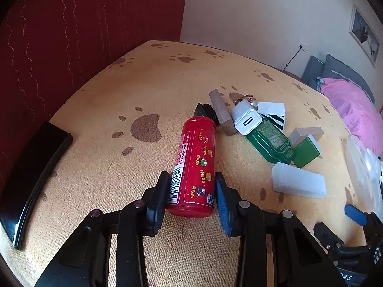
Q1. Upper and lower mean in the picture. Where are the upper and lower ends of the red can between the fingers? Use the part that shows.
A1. <199, 116> and <191, 217>

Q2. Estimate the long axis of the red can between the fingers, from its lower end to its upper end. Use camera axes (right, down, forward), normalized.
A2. (0.09, -0.77, 0.63)

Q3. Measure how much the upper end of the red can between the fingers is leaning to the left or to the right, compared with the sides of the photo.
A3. 5 degrees to the right

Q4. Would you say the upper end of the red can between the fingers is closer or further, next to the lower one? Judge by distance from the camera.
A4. Further

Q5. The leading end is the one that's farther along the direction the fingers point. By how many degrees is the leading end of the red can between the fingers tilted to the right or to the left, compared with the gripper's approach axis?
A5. 6 degrees to the right

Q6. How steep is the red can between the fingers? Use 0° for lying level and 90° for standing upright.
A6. 0 degrees

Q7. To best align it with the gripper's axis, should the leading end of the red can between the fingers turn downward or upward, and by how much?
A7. Turn it 34 degrees downward

